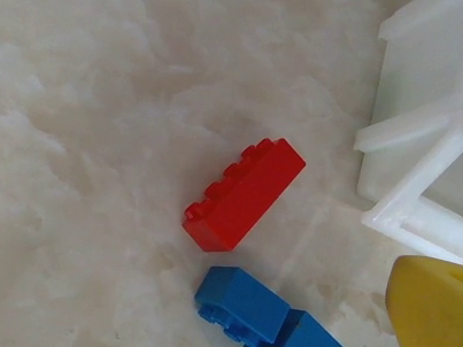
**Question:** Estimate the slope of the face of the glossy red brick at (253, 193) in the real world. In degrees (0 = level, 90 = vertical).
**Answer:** 2 degrees.

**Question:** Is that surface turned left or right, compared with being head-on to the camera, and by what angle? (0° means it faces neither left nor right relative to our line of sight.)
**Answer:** Right by 27 degrees.

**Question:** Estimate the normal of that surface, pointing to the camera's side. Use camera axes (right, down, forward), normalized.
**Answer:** [0.41, -0.19, -0.89]

